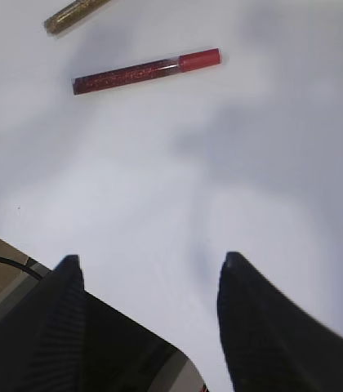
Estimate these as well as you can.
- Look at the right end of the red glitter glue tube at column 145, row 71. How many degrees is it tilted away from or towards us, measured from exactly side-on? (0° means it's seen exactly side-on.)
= towards us by 12°
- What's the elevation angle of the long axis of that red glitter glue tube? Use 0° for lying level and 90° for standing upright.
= 0°
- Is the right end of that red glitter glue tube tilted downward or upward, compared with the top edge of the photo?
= upward
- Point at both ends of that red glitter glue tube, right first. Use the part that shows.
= column 220, row 55 and column 72, row 87
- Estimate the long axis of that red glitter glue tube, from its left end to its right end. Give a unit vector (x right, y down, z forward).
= (0.97, -0.14, -0.19)
